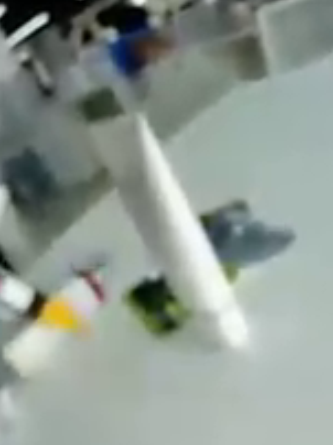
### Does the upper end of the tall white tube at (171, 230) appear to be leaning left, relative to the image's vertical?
yes

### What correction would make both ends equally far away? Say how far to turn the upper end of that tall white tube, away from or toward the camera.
turn it 23 degrees away from the camera

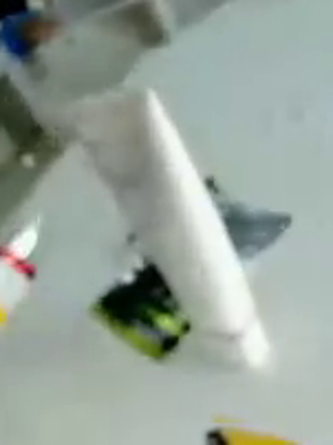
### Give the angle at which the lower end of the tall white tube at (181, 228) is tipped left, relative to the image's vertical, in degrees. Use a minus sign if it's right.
-28

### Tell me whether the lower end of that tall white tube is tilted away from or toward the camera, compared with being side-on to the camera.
away

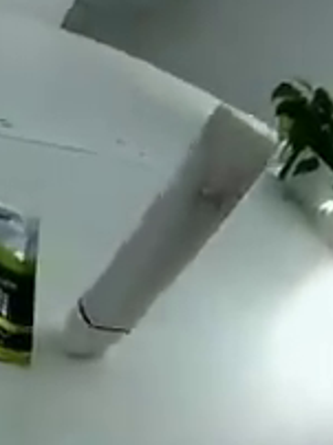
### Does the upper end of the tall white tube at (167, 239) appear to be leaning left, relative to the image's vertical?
no

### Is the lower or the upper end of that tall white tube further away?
lower

